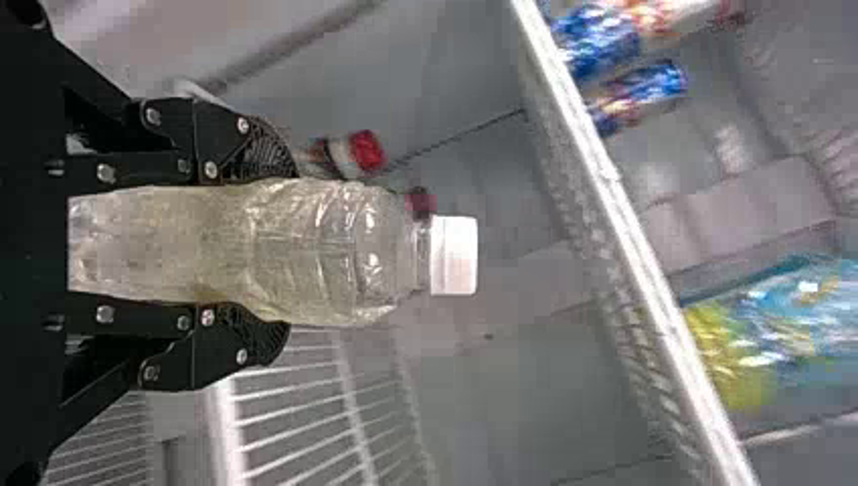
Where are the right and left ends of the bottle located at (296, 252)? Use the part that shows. (475, 260) and (66, 242)
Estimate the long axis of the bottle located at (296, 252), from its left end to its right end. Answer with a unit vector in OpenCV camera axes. (0.97, 0.05, 0.25)
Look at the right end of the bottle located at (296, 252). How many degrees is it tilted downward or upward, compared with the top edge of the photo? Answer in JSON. {"direction": "down", "degrees": 3}
